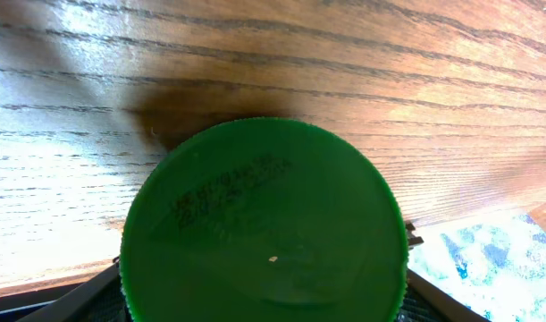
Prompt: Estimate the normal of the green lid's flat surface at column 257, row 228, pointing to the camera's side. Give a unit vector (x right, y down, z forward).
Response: (0.09, -0.28, -0.96)

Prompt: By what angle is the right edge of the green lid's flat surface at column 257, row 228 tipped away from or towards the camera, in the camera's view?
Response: 2 degrees away from the camera.

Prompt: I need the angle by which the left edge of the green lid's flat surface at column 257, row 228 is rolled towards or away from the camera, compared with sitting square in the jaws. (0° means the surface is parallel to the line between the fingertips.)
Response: 3 degrees towards the camera.

